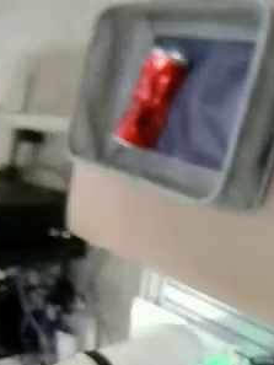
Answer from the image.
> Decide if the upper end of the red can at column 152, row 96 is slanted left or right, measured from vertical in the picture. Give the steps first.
Ends: upper column 173, row 48; lower column 133, row 145
Result: Right.
